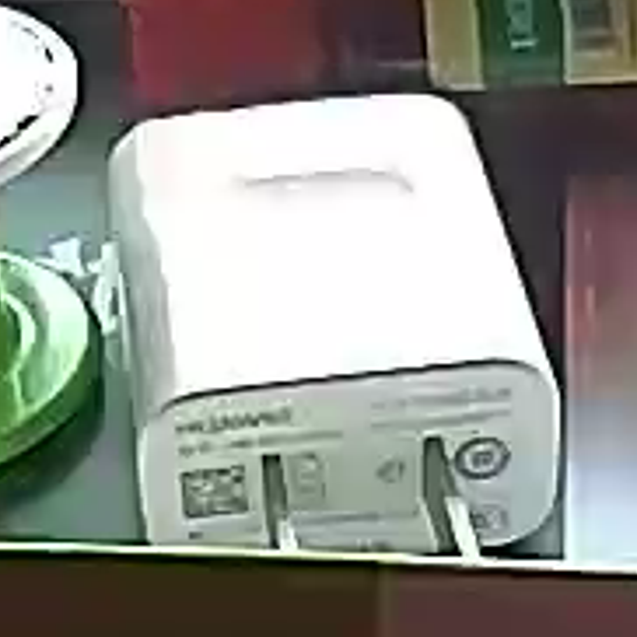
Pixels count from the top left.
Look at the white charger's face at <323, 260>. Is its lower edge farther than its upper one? No.
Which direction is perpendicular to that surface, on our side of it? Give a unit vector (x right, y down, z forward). (-0.01, -0.79, -0.62)
